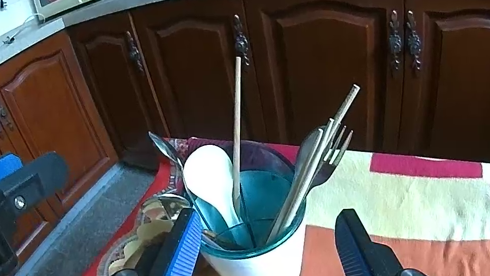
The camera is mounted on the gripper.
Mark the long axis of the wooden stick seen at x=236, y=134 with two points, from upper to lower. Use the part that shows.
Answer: x=239, y=56 and x=236, y=213
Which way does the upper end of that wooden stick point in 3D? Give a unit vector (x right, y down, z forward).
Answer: [0.02, -1.00, -0.07]
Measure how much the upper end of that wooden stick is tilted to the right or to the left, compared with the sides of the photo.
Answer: 1° right
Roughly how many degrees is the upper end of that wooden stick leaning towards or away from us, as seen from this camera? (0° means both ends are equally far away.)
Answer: 4° towards
